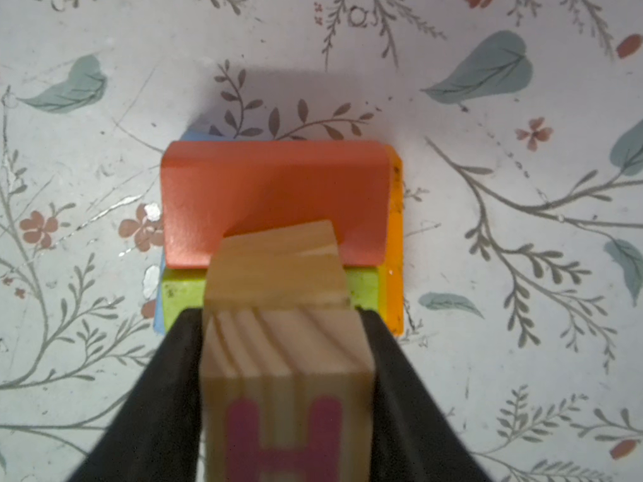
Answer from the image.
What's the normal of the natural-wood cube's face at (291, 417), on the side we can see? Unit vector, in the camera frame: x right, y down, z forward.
x=0.12, y=0.47, z=-0.87
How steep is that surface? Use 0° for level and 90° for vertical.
3 deg.
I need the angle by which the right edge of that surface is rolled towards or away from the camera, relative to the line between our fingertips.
Away by 1 deg.
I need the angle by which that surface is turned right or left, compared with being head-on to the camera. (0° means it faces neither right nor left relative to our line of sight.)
Right by 4 deg.
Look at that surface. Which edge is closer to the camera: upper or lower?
Upper.
